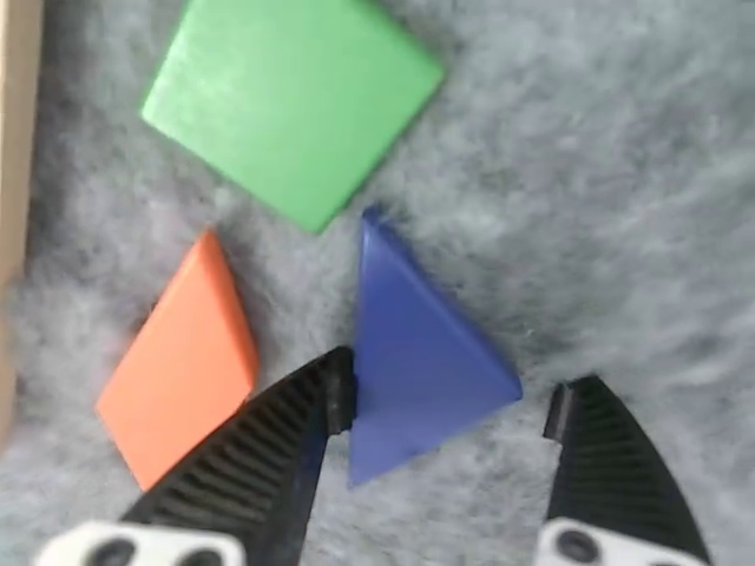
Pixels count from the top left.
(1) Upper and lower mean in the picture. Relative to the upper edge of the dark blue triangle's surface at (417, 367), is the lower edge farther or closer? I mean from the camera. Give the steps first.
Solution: Normal (right, down, forward): [-0.05, 0.50, -0.86]
Result: Farther
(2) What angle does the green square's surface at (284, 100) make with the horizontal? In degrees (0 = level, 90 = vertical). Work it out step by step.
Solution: Normal (right, down, forward): [-0.06, 0.49, -0.87]
Up: [-0.04, 0.51, -0.86]
Result: 2 degrees
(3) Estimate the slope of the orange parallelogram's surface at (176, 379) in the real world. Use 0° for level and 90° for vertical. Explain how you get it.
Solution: Normal (right, down, forward): [-0.08, 0.48, -0.87]
Up: [-0.04, 0.51, -0.86]
Result: 3 degrees
